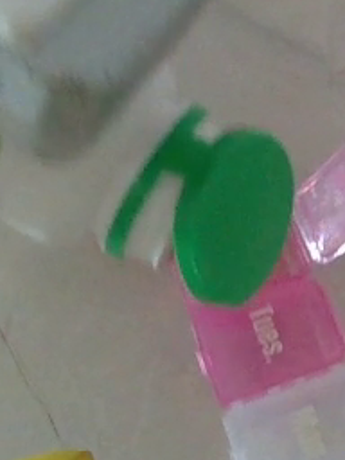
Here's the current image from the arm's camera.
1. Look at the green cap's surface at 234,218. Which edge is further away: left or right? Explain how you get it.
Normal (right, down, forward): (0.69, 0.22, -0.69)
Result: right
